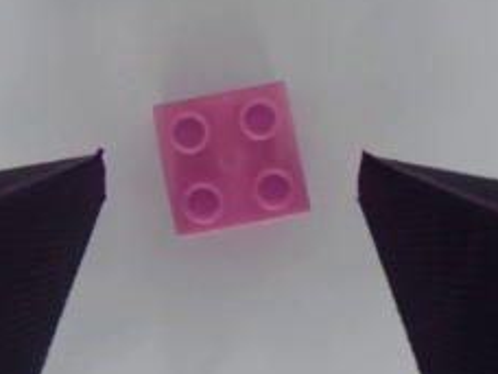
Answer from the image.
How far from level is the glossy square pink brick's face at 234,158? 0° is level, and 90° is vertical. 1 degree
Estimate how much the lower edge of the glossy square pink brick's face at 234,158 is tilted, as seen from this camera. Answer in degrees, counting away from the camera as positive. 0
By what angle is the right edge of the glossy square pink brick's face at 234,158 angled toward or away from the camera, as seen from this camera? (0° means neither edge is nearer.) 1 degree away
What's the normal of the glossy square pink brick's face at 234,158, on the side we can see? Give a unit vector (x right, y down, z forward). [0.04, 0.06, -1.00]
